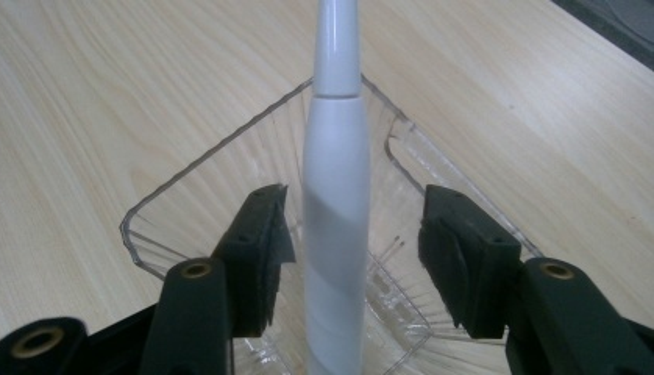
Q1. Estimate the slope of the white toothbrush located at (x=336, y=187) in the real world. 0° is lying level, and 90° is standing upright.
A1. 39 deg

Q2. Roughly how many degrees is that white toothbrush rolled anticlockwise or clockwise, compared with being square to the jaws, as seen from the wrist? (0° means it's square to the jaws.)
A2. anticlockwise by 1 deg

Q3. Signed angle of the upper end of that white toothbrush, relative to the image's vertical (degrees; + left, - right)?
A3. 0

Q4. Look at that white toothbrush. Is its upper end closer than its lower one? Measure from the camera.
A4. yes

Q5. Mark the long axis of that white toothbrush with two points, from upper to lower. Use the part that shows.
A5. (x=336, y=0) and (x=336, y=374)

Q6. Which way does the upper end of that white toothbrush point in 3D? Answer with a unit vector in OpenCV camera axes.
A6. x=-0.01, y=-0.96, z=-0.29

